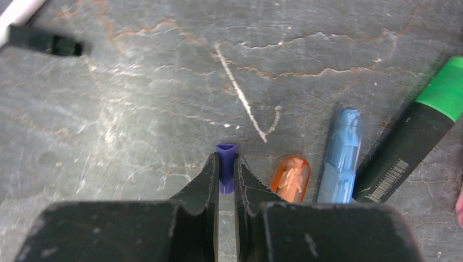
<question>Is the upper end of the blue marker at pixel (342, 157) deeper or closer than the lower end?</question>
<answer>closer</answer>
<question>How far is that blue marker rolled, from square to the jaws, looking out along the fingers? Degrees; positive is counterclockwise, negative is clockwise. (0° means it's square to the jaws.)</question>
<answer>-10</answer>
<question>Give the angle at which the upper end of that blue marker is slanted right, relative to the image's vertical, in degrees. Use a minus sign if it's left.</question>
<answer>10</answer>
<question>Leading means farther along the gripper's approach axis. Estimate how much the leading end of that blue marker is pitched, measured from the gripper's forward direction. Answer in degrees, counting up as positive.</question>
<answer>46</answer>
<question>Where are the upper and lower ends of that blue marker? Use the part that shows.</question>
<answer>(351, 107) and (333, 206)</answer>
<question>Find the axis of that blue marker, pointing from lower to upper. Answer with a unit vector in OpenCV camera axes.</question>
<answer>x=0.13, y=-0.99, z=-0.11</answer>
